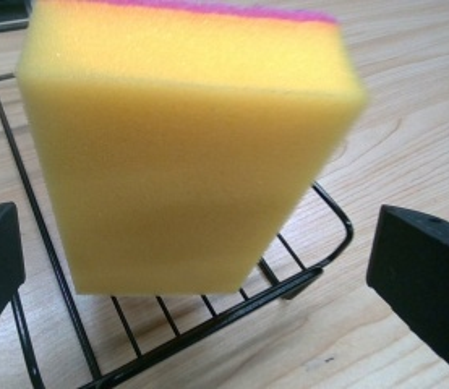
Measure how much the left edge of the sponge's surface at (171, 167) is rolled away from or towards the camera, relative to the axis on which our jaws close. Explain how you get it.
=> Normal (right, down, forward): (0.16, 0.79, -0.59)
Line between the fingertips: (0.98, 0.00, 0.18)
Result: towards the camera by 3°
